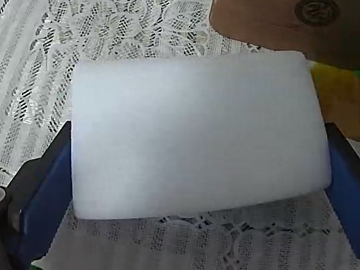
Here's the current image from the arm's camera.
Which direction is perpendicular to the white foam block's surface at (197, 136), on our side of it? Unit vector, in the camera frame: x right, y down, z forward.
(0.04, -0.22, -0.97)
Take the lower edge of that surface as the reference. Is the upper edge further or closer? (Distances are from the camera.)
further
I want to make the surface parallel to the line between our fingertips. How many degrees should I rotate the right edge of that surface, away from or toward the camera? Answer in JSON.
{"turn": "toward", "degrees": 5}
